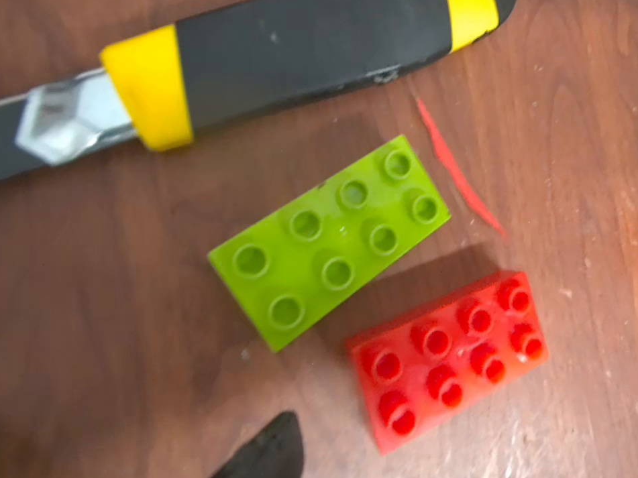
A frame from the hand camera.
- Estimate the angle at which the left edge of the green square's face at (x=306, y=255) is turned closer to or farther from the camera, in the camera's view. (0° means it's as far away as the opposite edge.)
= 5 degrees closer.
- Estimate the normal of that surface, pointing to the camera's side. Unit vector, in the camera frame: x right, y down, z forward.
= [0.11, -0.01, -0.99]
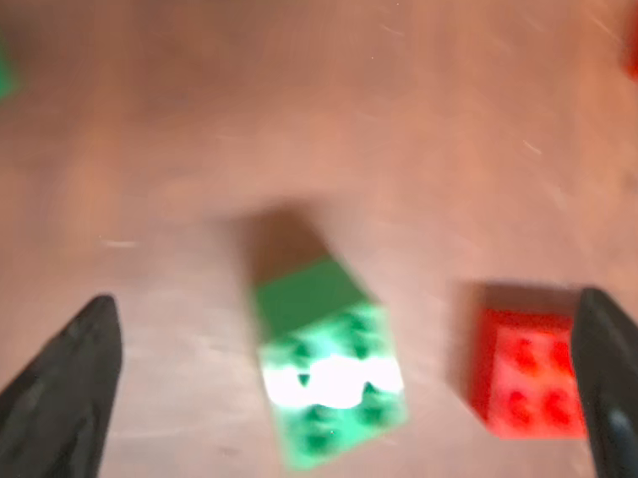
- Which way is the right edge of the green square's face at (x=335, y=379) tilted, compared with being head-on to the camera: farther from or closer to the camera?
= Farther.
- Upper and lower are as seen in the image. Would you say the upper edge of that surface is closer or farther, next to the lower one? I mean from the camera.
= Closer.
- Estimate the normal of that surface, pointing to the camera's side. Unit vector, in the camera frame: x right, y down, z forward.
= [0.24, 0.31, -0.92]
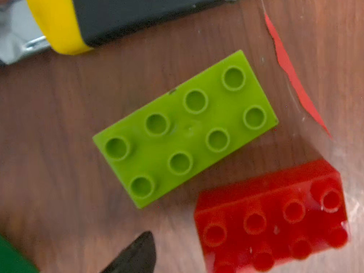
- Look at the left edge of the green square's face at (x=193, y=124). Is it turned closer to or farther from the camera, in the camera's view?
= Farther.
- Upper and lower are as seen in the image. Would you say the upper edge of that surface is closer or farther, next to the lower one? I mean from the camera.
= Closer.
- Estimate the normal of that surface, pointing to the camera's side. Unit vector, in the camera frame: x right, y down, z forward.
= [-0.18, 0.23, -0.96]
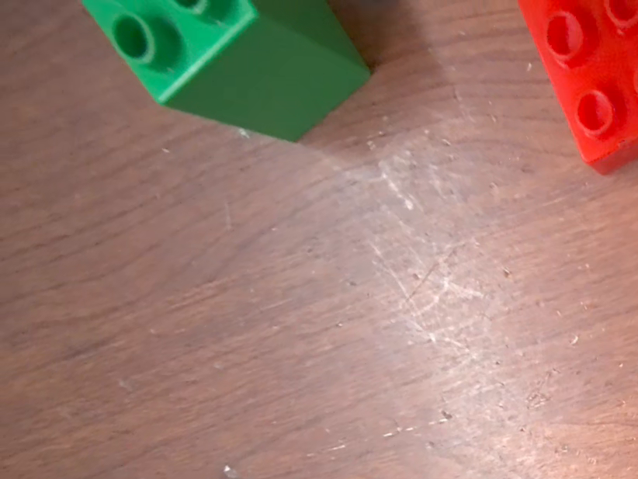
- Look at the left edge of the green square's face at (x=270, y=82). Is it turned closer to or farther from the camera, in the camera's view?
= Closer.
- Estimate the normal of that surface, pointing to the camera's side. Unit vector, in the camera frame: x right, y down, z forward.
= [0.47, 0.81, -0.35]
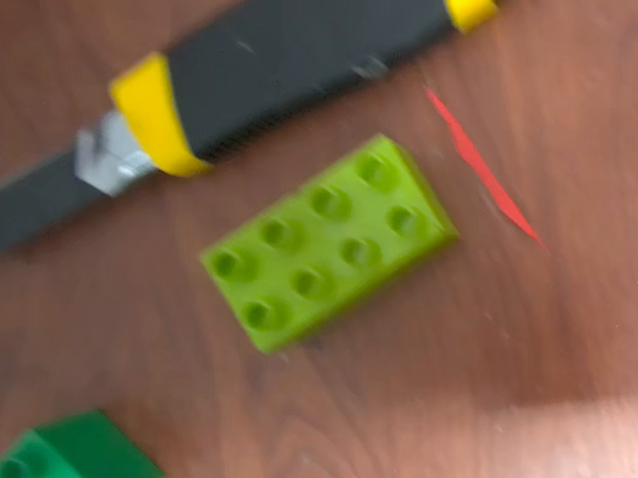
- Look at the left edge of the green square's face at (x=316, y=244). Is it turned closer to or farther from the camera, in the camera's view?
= Farther.
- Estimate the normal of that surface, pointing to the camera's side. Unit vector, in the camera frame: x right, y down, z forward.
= [-0.47, -0.02, -0.88]
